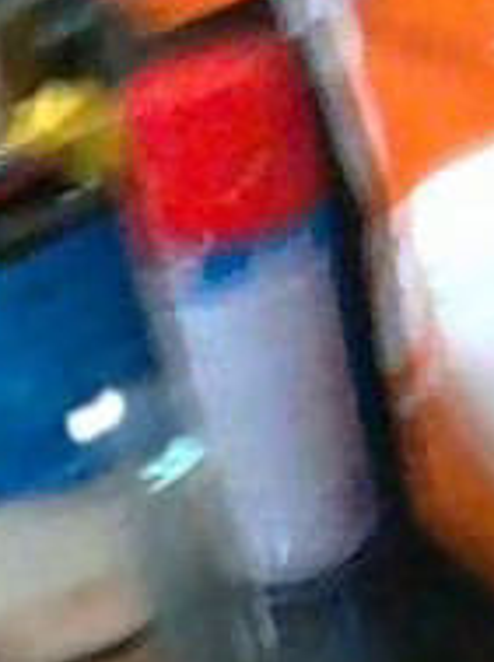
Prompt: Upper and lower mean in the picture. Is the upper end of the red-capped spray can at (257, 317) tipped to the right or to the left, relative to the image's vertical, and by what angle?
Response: 12 deg left

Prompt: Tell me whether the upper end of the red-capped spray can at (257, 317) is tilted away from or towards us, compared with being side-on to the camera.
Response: Towards

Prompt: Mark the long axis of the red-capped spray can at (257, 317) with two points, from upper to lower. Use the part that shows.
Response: (200, 47) and (312, 579)

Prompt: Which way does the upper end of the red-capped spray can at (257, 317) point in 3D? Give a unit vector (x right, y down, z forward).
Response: x=-0.19, y=-0.86, z=-0.47

